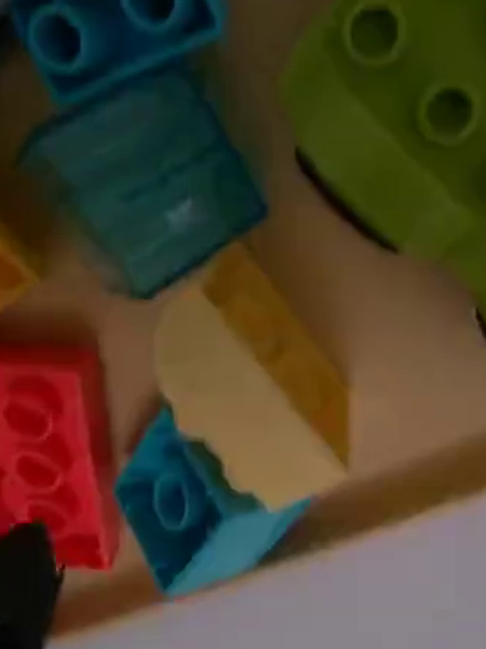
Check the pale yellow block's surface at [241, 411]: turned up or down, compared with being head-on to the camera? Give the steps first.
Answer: Normal (right, down, forward): x=-0.15, y=0.41, z=-0.90
Result: down
